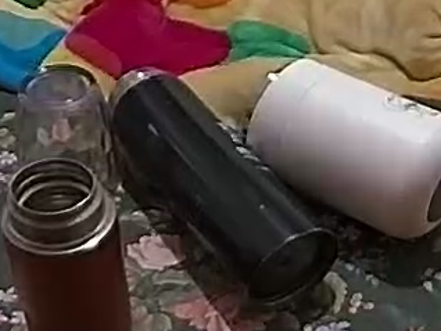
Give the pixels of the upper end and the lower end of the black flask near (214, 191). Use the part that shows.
(119, 88) and (313, 290)
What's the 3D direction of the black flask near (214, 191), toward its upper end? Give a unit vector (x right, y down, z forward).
(-0.52, -0.54, 0.66)
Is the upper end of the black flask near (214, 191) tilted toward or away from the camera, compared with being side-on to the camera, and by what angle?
42° away from the camera
